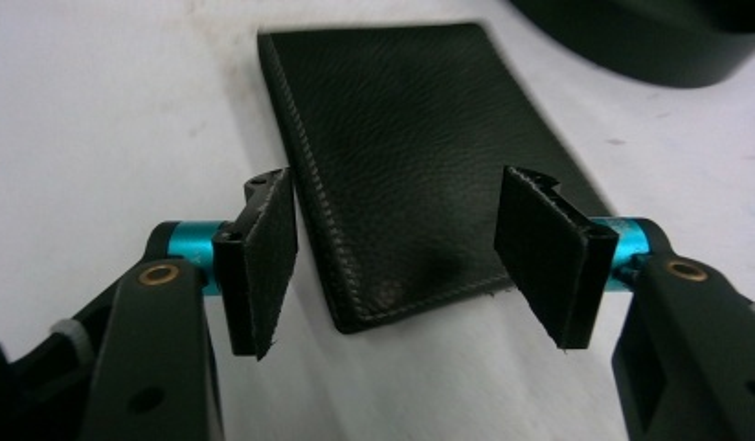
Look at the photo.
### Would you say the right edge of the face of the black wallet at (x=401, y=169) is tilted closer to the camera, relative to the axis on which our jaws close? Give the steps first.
Normal (right, down, forward): (0.21, -0.46, -0.86)
Line between the fingertips: (1.00, 0.01, 0.04)
Result: no

